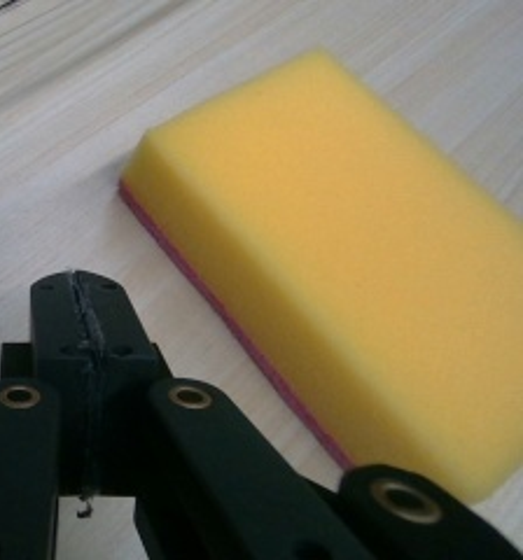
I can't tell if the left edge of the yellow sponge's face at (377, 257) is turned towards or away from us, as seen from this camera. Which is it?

Towards

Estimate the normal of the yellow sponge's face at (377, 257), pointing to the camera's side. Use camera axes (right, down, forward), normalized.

(0.45, -0.39, -0.81)

